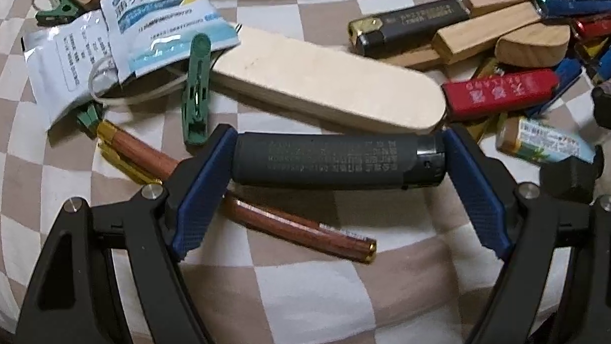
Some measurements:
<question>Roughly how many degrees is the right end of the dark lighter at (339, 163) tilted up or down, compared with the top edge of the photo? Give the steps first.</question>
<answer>Ends: right (446, 158); left (231, 159)
Result: 0°</answer>
